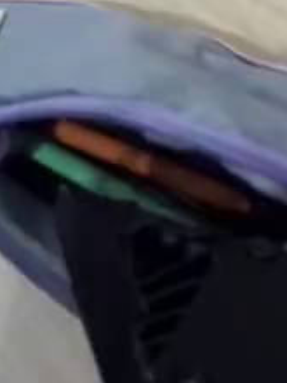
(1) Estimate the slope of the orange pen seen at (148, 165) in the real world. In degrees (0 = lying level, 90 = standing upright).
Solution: 15 deg
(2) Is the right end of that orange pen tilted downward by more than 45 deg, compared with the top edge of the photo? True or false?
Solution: False
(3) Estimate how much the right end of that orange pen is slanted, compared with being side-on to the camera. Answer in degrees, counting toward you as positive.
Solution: -2
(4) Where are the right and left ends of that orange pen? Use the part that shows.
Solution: (250, 209) and (55, 126)
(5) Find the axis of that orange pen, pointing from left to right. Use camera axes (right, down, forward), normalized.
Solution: x=0.91, y=0.42, z=0.05
